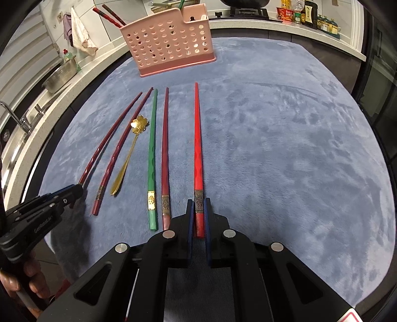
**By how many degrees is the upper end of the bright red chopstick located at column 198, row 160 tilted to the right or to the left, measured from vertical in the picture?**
1 degree left

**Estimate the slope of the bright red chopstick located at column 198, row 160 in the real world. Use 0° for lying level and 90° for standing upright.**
4 degrees

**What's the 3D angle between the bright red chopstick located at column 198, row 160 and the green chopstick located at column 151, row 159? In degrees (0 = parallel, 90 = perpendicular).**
8 degrees

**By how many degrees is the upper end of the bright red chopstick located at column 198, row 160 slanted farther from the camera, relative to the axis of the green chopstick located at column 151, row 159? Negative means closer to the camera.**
2

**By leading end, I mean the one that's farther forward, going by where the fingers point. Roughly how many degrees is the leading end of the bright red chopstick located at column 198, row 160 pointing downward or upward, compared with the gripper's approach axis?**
42 degrees up

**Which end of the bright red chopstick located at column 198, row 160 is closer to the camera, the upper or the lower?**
Lower

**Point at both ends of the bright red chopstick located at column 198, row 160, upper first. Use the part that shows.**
column 196, row 82 and column 199, row 237

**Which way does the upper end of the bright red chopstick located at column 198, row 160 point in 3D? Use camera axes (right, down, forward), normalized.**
x=-0.02, y=-0.81, z=0.58

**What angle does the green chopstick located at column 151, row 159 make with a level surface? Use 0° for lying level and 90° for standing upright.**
1 degree

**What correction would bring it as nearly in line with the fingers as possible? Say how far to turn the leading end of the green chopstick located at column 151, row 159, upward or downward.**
Turn it 43 degrees down

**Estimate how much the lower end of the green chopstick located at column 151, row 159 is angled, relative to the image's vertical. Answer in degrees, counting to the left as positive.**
1

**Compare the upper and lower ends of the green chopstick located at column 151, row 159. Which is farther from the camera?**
Upper

